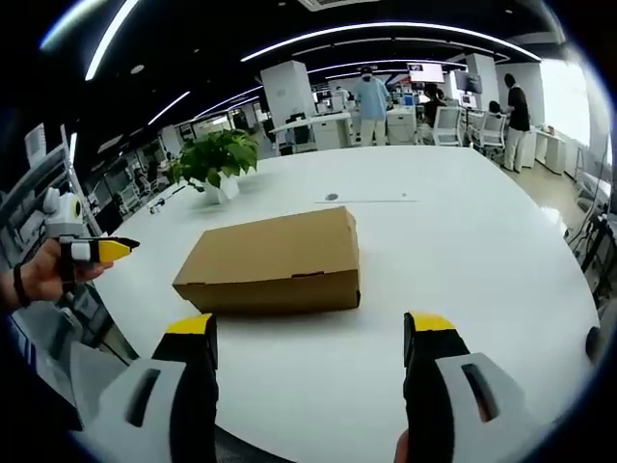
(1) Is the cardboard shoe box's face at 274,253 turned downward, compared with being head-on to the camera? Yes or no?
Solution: no
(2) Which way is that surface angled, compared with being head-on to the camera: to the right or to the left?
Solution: left
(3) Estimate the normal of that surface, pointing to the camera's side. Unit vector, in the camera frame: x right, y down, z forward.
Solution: x=-0.22, y=-0.79, z=-0.57
